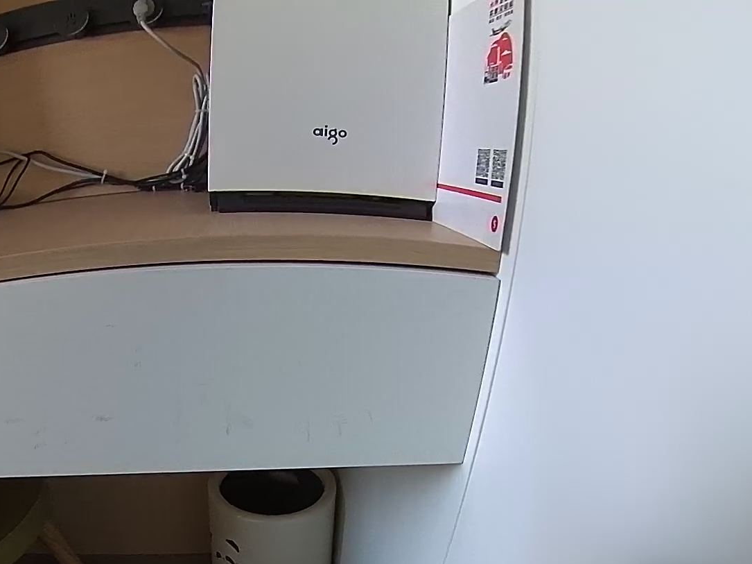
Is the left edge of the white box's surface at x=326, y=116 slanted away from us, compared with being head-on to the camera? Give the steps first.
Normal (right, down, forward): (0.23, 0.22, -0.95)
Result: No.
